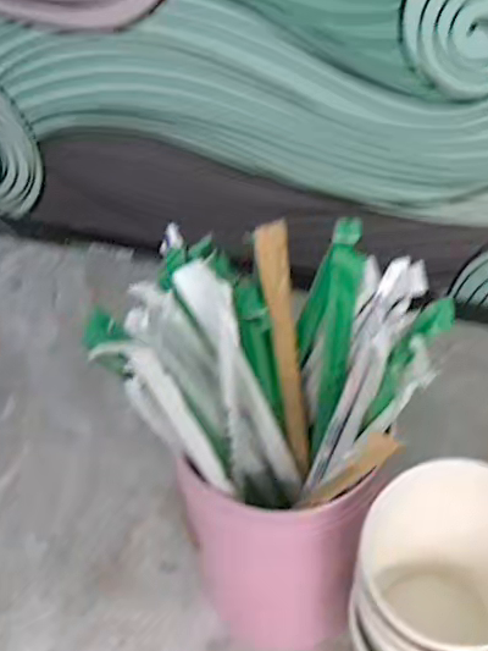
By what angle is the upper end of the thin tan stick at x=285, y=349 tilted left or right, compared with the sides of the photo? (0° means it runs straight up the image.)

left by 8°

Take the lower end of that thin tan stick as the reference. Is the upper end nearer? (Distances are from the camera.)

yes

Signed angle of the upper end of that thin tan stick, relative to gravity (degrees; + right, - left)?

-8

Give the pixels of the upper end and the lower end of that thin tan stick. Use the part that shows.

x=268, y=222 and x=302, y=470

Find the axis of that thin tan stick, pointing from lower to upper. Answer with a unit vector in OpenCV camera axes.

(-0.14, -0.90, -0.41)

